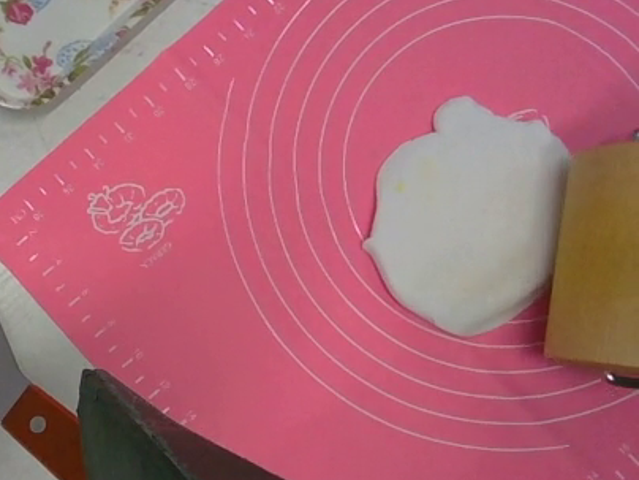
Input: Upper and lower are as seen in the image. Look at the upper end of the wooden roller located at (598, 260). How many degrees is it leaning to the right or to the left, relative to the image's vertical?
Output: 3° to the right
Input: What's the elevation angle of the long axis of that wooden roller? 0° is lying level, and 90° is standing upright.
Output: 1°
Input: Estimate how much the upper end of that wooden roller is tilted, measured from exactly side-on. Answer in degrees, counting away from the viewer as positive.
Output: 5
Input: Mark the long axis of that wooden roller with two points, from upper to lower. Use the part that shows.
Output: (604, 144) and (591, 374)
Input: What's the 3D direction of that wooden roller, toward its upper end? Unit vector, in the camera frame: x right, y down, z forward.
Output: [0.03, -0.99, 0.12]
